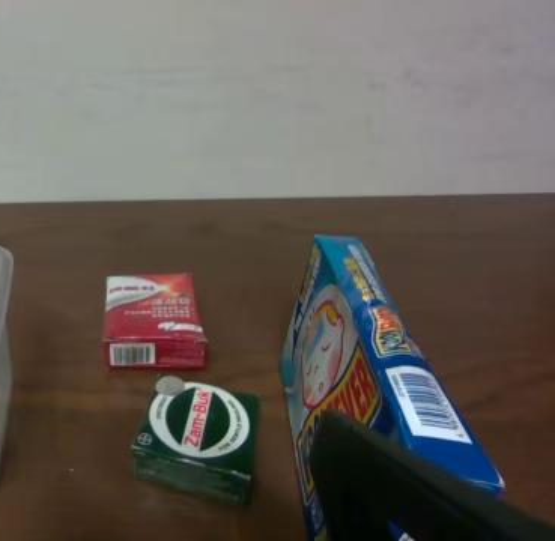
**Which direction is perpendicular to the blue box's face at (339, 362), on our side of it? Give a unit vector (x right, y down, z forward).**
(-0.96, -0.14, -0.22)

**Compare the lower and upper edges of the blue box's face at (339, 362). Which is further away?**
upper

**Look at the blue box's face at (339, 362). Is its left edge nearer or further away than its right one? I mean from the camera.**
further away

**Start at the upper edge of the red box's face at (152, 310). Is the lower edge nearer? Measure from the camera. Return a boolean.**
true

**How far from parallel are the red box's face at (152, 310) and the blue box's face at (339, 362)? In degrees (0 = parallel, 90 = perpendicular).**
83°

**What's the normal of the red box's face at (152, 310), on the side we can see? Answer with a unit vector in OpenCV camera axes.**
(0.11, -0.86, -0.50)

